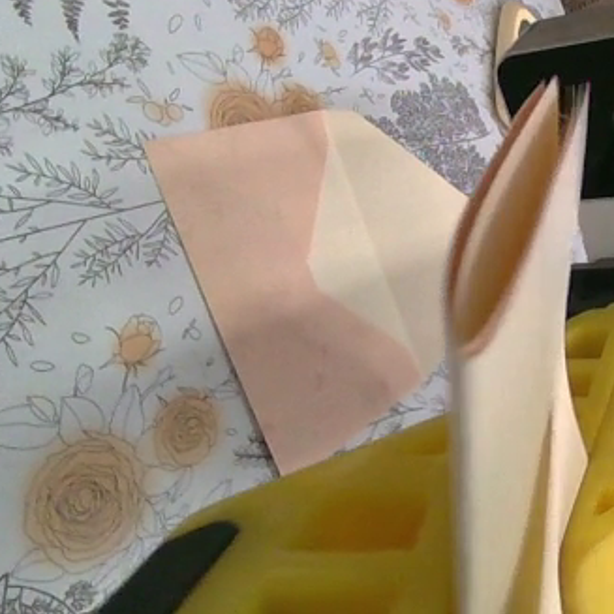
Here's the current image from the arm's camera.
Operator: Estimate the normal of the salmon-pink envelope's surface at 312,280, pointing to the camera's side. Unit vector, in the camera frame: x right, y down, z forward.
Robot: (0.66, -0.21, -0.72)
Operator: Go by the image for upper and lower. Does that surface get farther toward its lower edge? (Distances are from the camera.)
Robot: no
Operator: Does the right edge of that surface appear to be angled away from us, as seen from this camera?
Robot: yes
